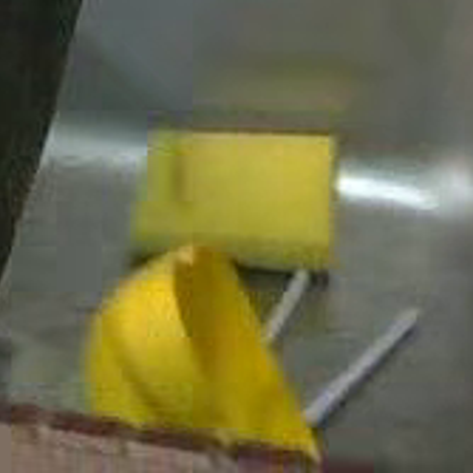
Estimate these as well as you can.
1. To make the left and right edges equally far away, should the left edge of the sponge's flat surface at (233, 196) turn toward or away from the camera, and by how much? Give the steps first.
Normal (right, down, forward): [-0.06, -0.61, -0.79]
Result: turn it toward the camera by 4°
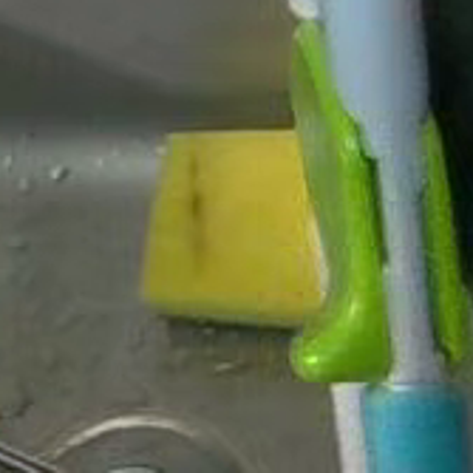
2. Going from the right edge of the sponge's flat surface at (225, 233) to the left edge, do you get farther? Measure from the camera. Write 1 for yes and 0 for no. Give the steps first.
Normal (right, down, forward): [-0.34, -0.41, -0.85]
Result: 1
